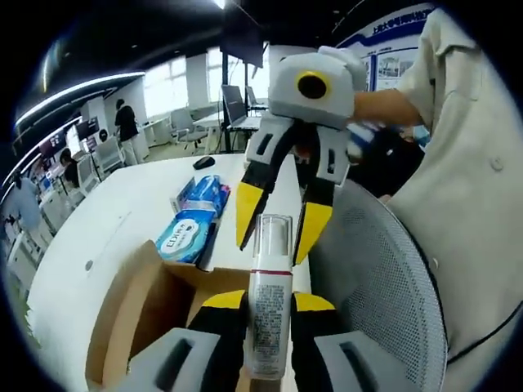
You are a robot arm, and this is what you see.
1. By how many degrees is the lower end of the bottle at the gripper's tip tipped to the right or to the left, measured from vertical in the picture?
left by 4 degrees
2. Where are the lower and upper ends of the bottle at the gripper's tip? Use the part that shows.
(263, 379) and (273, 214)
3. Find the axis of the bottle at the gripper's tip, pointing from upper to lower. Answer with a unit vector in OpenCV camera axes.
[-0.08, 0.83, -0.55]
